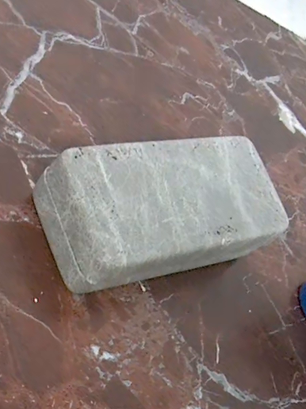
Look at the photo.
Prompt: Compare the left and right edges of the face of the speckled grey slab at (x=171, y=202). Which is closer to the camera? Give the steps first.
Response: Normal (right, down, forward): [0.63, -0.52, -0.58]
Result: Left.

